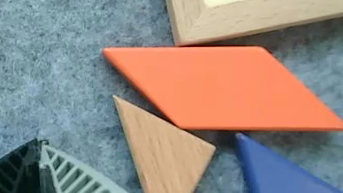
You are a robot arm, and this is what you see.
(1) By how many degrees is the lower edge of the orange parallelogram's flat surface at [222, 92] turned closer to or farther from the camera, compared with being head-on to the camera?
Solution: 5° closer to the camera
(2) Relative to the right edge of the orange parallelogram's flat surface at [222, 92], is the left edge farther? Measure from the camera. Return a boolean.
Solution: false
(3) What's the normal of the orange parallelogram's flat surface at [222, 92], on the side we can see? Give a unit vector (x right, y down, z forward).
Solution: [0.15, -0.08, -0.98]
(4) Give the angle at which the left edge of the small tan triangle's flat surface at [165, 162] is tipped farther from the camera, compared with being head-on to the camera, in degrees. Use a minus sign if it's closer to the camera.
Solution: -8
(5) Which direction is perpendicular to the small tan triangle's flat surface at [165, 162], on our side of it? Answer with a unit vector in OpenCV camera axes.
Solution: [0.15, -0.07, -0.99]
